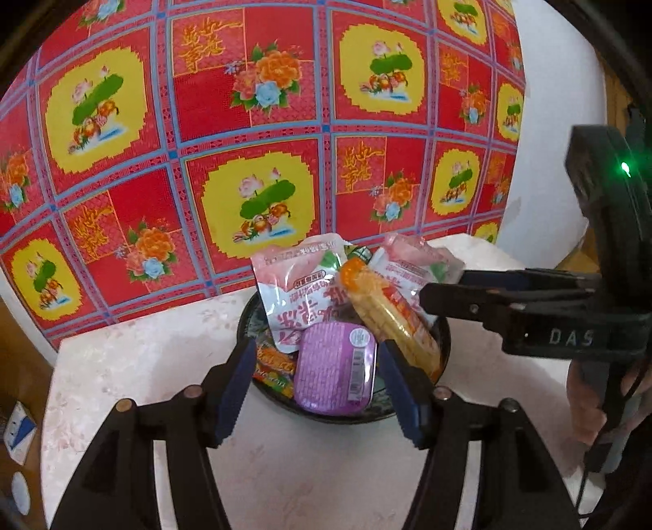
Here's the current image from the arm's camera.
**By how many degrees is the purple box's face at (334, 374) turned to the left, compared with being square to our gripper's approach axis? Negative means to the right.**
6

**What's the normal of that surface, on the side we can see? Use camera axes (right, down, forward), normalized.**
(-0.02, -0.52, -0.85)

